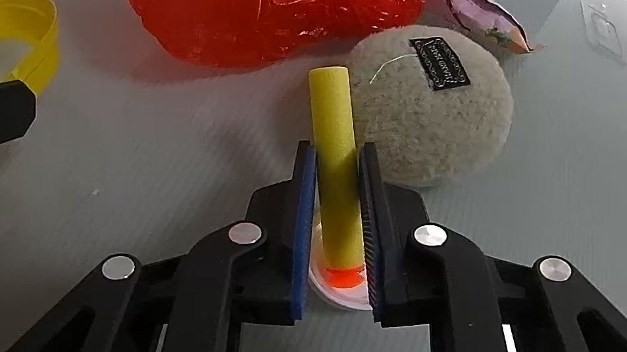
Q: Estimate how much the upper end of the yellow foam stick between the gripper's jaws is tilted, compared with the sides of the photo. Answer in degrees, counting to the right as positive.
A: -4
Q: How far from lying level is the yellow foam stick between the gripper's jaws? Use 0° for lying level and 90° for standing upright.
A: 34°
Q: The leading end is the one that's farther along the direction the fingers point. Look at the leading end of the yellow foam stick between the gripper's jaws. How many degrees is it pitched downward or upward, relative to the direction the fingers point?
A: 68° up
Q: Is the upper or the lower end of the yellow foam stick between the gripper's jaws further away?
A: lower
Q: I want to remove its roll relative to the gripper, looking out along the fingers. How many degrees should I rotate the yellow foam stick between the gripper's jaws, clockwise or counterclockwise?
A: turn it 5° CW
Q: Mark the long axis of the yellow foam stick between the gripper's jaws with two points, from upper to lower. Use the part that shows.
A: column 329, row 66 and column 345, row 281
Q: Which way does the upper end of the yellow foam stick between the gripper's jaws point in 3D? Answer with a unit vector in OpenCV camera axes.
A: [-0.07, -0.99, -0.15]
